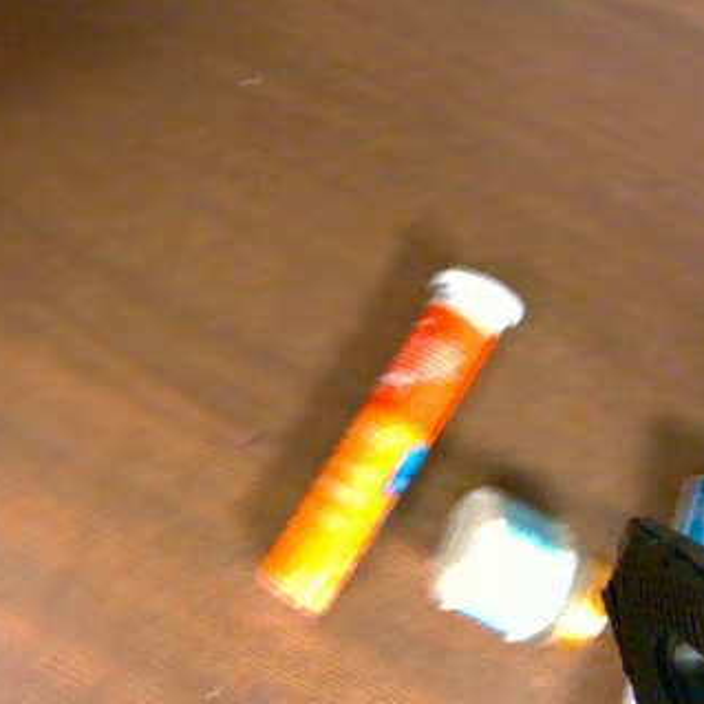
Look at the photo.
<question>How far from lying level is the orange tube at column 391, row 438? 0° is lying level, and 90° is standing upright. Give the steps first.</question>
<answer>Ends: lower column 289, row 604; upper column 490, row 277
Axis, upper to lower (right, down, forward): x=-0.53, y=0.82, z=-0.23
Up: x=0.12, y=-0.20, z=-0.97
Result: 1°</answer>
